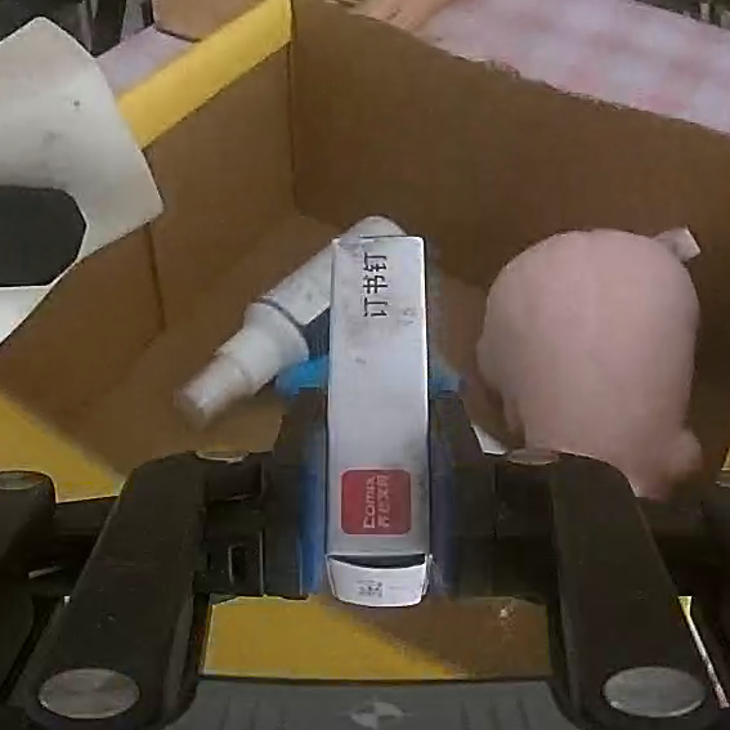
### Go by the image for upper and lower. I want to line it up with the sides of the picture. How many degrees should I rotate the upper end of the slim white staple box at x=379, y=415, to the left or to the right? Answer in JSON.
{"turn": "left", "degrees": 1}

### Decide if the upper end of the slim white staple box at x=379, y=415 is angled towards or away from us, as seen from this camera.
away

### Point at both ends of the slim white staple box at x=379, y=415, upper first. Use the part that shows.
x=381, y=222 and x=377, y=607

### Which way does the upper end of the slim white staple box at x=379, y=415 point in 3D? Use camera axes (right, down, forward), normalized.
[0.02, -0.84, 0.54]

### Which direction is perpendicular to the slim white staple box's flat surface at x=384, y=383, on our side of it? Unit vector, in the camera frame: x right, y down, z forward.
[-0.03, -0.52, -0.85]

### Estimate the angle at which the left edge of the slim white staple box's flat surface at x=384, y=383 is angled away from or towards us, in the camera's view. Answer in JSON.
{"direction": "away", "degrees": 1}

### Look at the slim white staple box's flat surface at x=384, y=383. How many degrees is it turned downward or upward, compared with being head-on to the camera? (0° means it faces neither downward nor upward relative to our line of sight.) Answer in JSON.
{"direction": "up", "degrees": 30}

